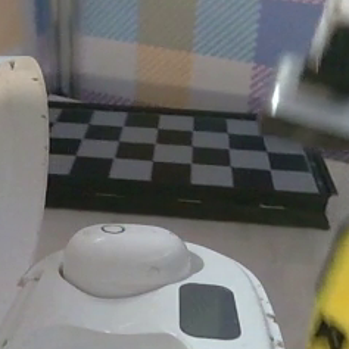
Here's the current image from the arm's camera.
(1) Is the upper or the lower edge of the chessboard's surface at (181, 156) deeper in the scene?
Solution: The upper edge
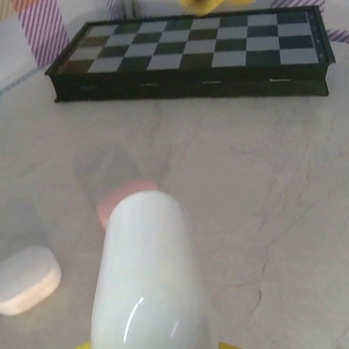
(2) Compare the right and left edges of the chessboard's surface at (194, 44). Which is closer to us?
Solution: The right edge
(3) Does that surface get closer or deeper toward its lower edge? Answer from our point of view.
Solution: Closer
